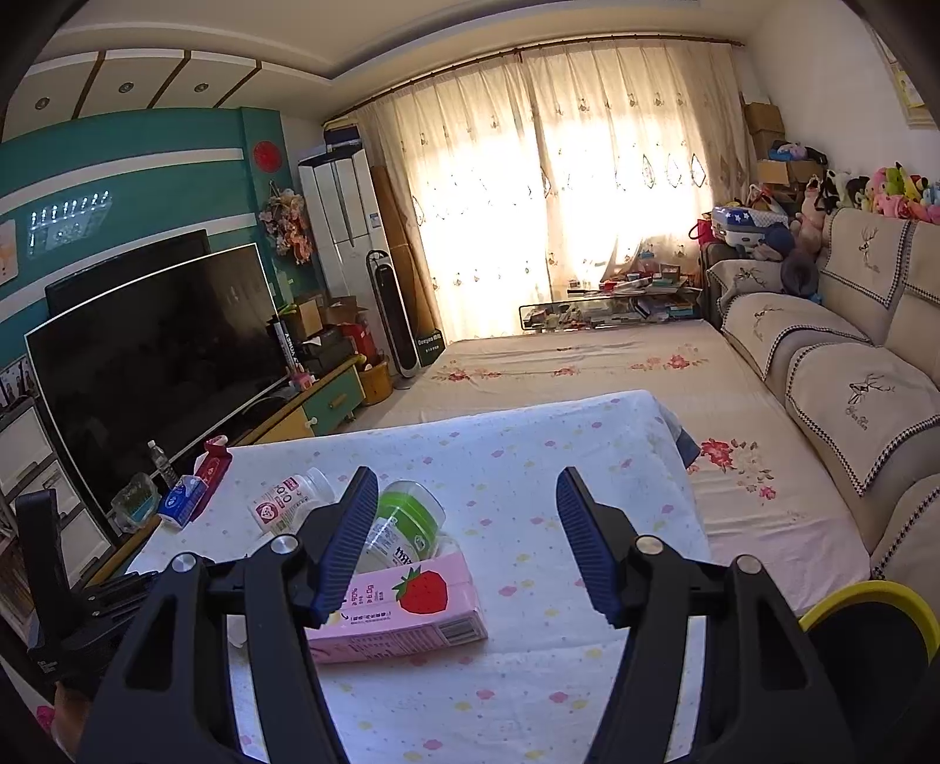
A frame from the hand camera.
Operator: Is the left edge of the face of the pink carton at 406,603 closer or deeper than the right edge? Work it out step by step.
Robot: Normal (right, down, forward): [-0.25, -0.87, -0.43]
Result: deeper
